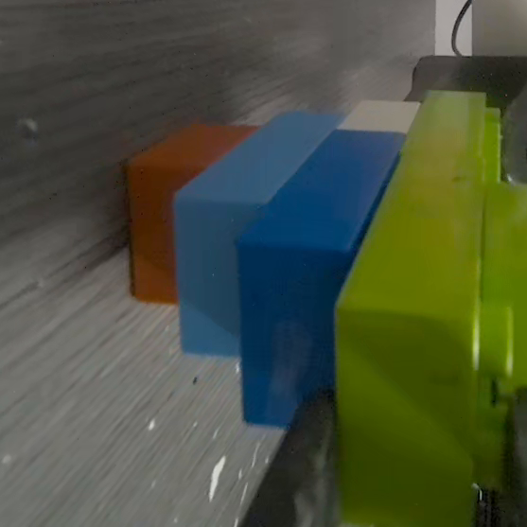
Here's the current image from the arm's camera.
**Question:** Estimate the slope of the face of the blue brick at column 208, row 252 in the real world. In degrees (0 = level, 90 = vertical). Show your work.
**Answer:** Normal (right, down, forward): x=-0.37, y=0.44, z=-0.81
Up: x=0.93, y=0.12, z=-0.34
Result: 89°

